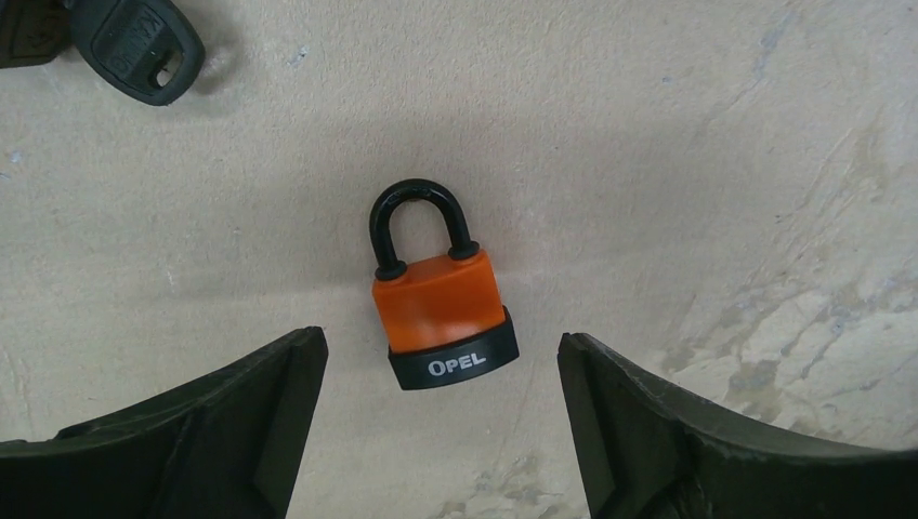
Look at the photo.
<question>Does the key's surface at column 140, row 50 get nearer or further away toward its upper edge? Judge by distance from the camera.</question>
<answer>Nearer</answer>
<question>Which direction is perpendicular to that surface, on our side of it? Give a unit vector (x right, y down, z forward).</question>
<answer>[0.07, 0.47, -0.88]</answer>
